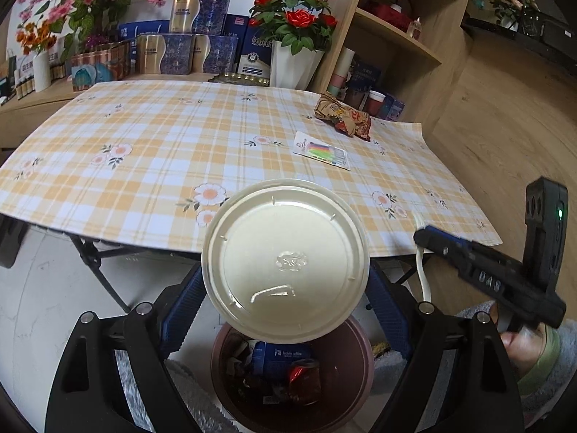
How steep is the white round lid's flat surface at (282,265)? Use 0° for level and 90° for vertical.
24°

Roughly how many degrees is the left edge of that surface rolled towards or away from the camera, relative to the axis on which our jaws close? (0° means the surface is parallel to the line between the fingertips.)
5° towards

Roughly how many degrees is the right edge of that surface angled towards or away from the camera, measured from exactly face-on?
6° away

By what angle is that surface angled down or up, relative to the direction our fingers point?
39° up

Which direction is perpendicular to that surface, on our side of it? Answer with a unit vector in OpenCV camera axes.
(0.13, -0.35, -0.93)

